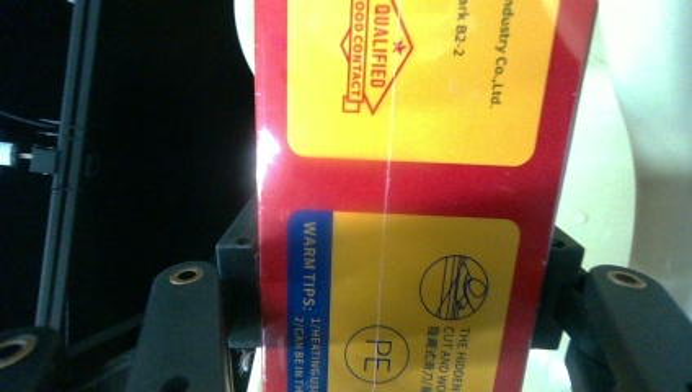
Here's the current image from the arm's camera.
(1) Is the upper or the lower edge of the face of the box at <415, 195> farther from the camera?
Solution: The lower edge.
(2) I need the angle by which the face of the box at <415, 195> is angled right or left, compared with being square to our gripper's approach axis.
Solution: Left by 1 degree.
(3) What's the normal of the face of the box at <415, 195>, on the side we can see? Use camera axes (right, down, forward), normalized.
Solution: x=-0.01, y=0.30, z=-0.95
